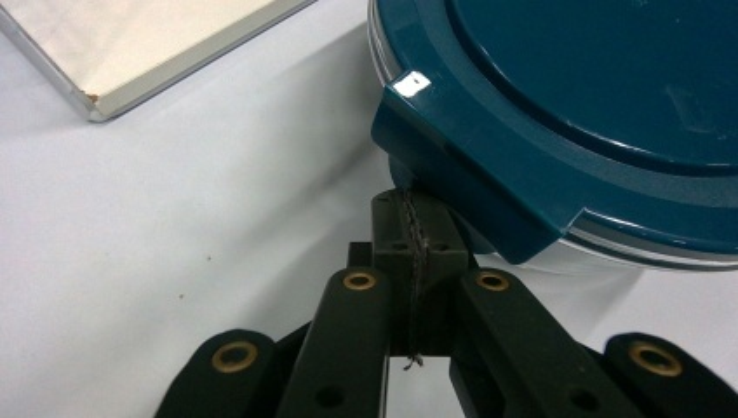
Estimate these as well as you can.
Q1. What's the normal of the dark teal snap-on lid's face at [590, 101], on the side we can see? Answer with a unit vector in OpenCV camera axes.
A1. x=0.04, y=-0.40, z=-0.92

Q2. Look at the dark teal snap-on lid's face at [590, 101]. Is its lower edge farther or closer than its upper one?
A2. closer

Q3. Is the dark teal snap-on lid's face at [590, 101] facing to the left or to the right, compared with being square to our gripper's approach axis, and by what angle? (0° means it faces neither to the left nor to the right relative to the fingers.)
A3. right by 3°

